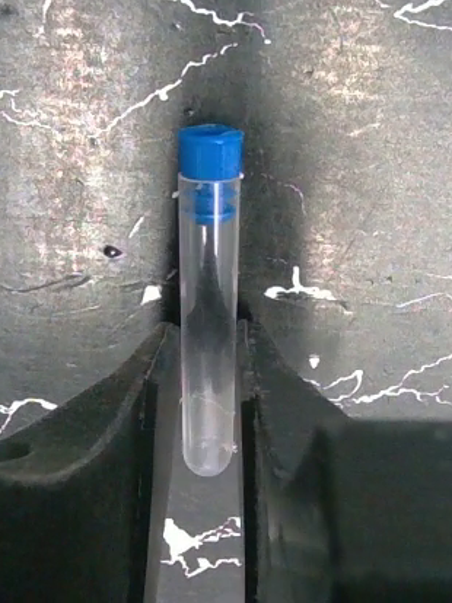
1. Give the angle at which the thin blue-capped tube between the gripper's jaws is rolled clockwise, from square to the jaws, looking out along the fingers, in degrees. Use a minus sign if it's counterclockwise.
2
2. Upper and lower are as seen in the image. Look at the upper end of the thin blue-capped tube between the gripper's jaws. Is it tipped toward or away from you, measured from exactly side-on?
toward
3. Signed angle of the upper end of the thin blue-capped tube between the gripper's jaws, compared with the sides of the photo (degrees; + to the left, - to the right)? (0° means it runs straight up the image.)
-1
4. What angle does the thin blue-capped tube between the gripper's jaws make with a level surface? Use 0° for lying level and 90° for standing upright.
4°
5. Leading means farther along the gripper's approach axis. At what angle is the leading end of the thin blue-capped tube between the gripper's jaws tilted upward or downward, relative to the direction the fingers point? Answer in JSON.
{"direction": "up", "degrees": 65}
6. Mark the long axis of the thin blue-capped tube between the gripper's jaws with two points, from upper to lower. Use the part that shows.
212,124 and 208,475
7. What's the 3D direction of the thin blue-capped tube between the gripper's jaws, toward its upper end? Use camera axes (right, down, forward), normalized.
x=0.02, y=-0.88, z=-0.48
